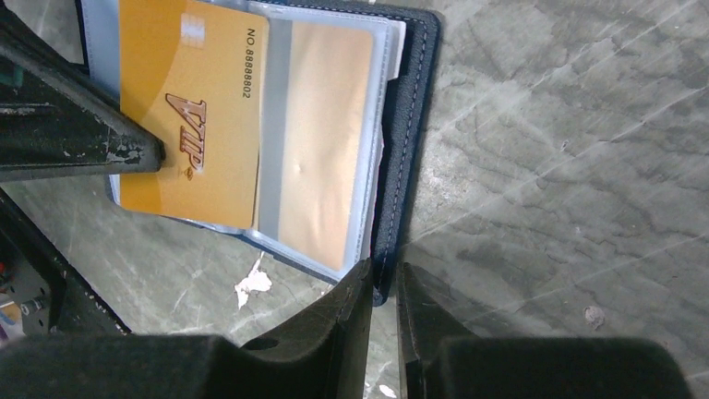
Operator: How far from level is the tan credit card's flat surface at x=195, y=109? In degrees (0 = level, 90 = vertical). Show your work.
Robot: Normal (right, down, forward): x=-0.11, y=0.28, z=-0.95
Up: x=-0.55, y=0.24, z=-0.80
Result: 27 degrees
